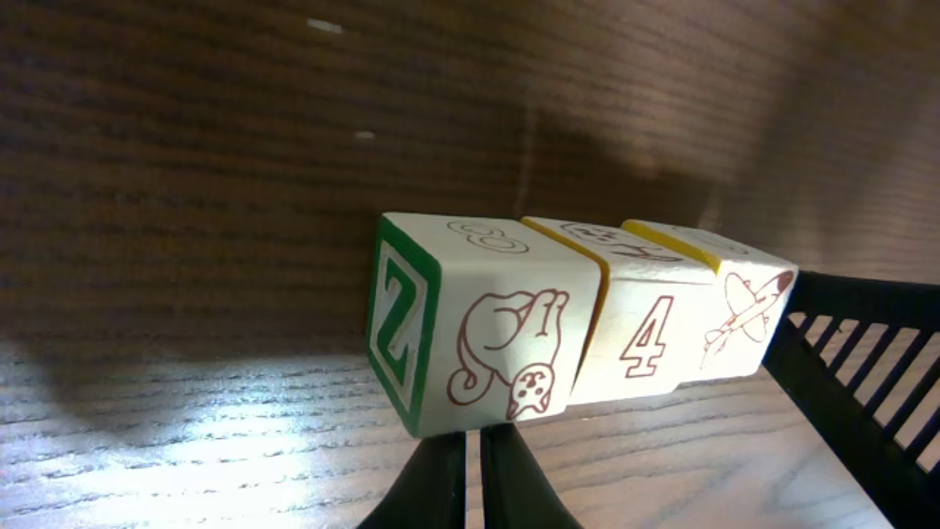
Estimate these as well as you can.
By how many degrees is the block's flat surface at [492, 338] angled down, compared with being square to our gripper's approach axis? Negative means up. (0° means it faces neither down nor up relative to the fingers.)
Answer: -4
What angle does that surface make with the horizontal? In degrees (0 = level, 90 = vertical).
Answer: 4 degrees
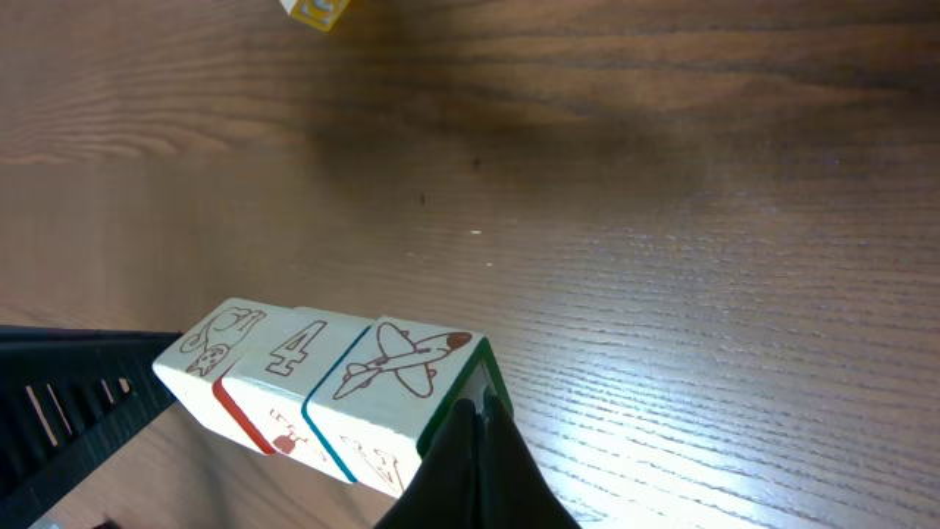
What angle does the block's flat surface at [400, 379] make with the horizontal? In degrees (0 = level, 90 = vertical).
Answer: 57 degrees
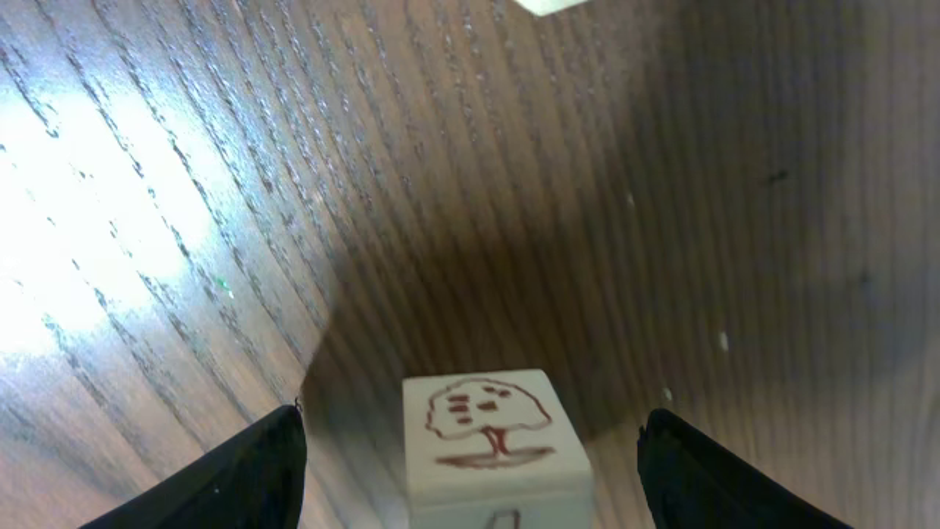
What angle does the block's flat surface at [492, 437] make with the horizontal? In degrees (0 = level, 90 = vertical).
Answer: 84 degrees
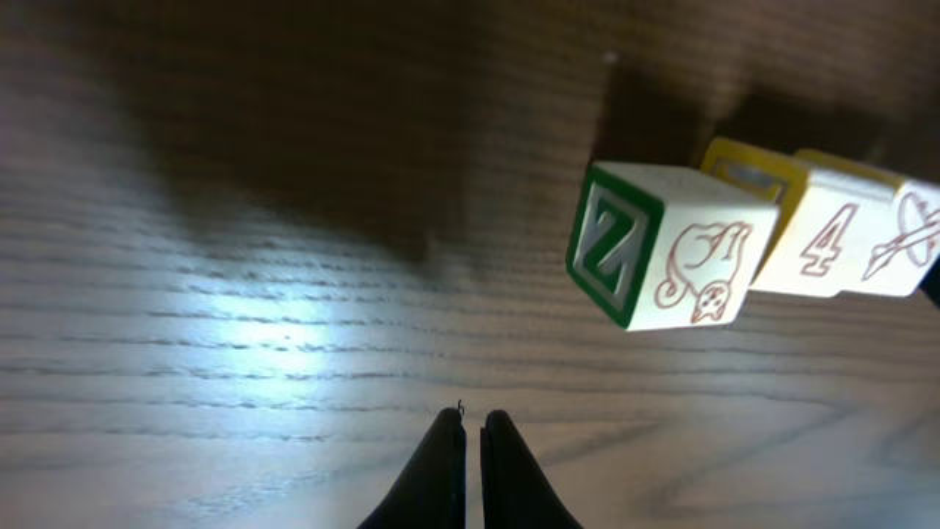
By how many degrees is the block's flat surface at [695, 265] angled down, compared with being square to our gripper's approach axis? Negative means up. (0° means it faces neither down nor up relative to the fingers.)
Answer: 1
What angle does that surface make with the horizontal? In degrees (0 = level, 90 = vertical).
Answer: 2 degrees
